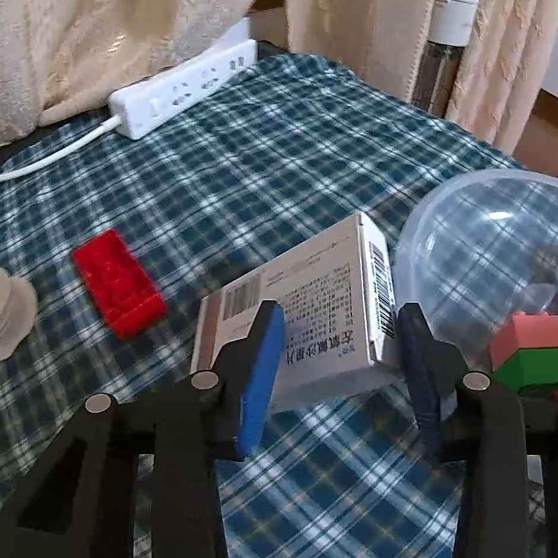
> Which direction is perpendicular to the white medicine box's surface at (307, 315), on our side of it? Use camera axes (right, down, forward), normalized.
[-0.71, -0.45, -0.54]
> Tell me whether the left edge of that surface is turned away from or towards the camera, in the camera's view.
Away.
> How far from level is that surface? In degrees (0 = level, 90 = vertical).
44 deg.
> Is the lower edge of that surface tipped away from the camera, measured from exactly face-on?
No.
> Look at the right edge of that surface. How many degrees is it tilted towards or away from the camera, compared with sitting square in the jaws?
39 deg towards.
